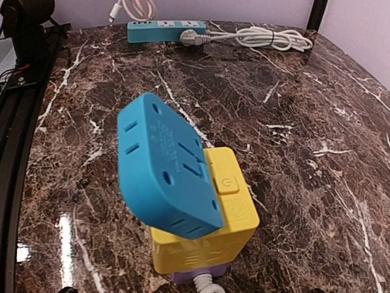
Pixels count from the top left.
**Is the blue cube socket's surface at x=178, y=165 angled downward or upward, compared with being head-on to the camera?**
Upward.

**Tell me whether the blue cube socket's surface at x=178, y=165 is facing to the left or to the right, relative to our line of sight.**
To the right.

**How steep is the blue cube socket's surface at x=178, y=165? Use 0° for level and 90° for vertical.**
49°.

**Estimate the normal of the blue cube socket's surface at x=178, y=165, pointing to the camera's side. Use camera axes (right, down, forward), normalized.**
(0.81, -0.49, -0.33)

